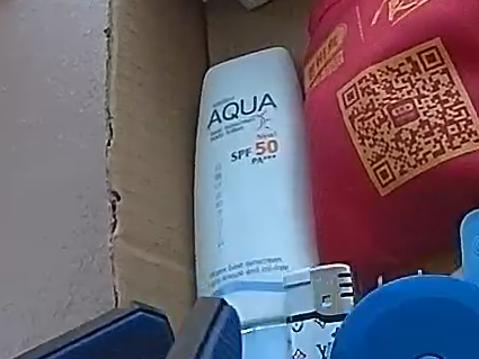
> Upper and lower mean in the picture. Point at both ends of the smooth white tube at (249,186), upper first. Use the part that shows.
(258,46) and (244,325)
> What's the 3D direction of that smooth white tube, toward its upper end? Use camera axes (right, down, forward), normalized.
(0.05, -0.85, 0.52)
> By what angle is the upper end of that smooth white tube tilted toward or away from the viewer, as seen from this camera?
33 degrees away from the viewer
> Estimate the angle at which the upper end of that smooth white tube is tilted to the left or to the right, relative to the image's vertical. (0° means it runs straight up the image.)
3 degrees to the right
